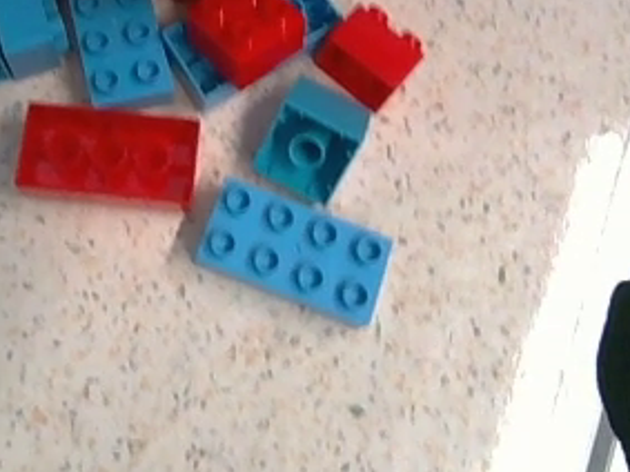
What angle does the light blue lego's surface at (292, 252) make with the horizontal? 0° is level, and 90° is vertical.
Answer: 0 degrees.
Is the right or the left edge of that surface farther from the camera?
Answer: Right.
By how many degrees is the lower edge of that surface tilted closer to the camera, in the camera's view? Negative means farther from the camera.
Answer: 8
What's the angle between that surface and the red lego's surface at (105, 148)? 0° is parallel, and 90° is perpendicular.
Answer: 4 degrees.
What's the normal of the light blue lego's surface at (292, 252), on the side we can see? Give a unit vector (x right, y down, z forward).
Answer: (0.16, -0.15, -0.97)
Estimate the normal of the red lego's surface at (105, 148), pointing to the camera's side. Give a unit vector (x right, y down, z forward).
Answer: (0.20, -0.09, -0.98)
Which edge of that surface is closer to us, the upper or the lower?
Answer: Lower.
